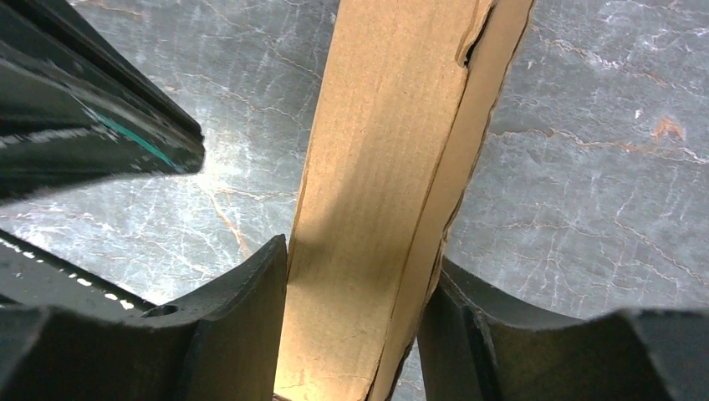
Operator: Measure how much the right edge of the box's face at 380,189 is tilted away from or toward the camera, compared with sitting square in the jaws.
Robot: toward the camera by 16 degrees
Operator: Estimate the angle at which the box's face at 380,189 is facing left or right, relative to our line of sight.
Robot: left by 12 degrees
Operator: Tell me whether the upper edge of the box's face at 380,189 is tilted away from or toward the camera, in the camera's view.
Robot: toward the camera
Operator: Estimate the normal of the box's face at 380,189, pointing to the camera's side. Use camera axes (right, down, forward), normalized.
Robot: [-0.27, 0.18, -0.95]
